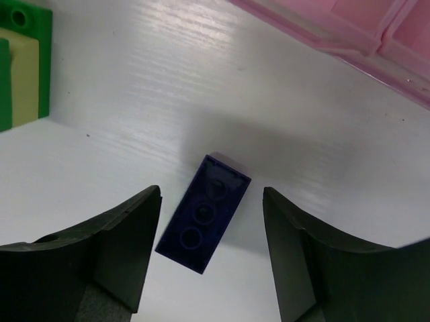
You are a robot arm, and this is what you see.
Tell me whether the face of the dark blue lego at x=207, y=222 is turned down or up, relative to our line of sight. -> Down
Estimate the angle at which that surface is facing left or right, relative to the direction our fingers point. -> 0 deg
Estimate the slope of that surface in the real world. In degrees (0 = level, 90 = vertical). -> 19 deg
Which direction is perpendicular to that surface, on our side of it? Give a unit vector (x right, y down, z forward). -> [-0.03, 0.09, -0.99]
